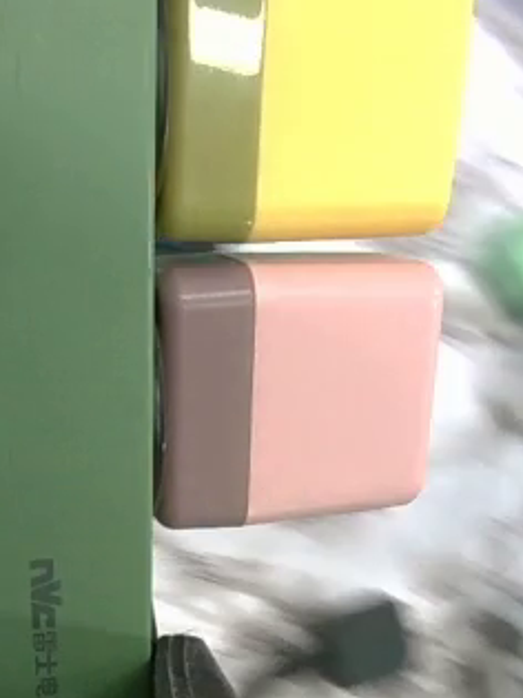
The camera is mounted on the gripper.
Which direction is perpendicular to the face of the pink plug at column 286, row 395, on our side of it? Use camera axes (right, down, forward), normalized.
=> [0.40, 0.18, -0.90]
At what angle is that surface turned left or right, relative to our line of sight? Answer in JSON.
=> {"direction": "right", "degrees": 25}
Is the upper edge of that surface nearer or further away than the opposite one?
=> Nearer.
